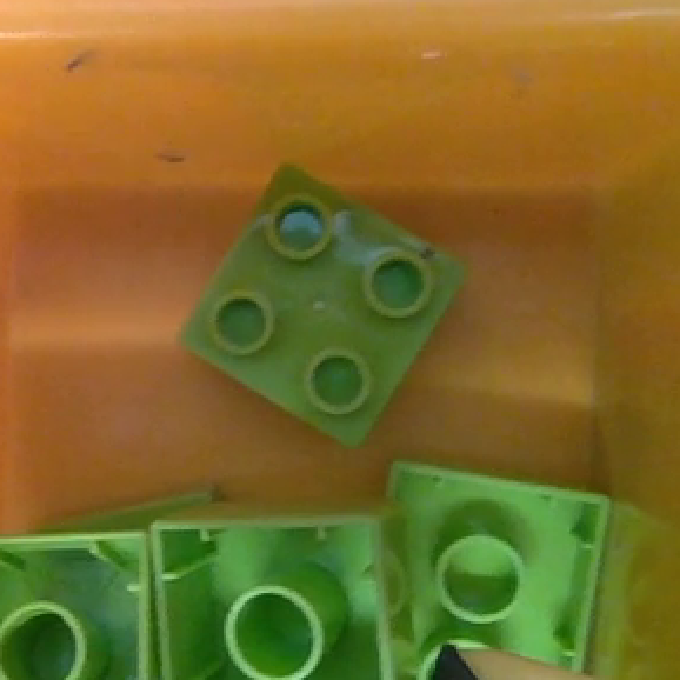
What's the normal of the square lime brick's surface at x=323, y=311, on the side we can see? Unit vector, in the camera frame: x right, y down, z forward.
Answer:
(0.00, -0.03, -1.00)
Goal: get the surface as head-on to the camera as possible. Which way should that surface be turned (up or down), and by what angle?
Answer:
turn it down by 3 degrees
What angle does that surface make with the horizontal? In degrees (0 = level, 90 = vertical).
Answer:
3 degrees
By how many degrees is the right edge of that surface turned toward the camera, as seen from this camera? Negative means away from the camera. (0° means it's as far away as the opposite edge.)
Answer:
1
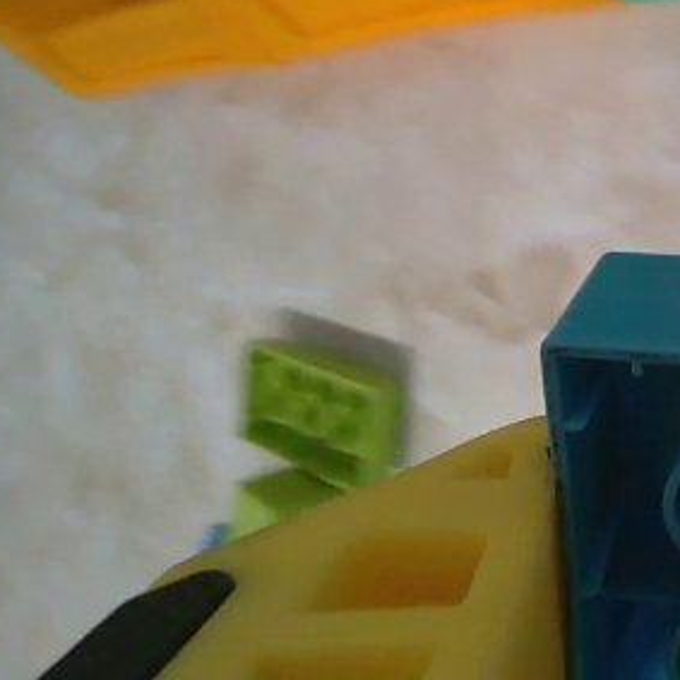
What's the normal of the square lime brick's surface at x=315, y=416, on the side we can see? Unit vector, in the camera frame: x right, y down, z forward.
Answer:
(-0.80, 0.10, -0.59)
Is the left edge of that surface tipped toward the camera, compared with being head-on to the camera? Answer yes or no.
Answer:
no
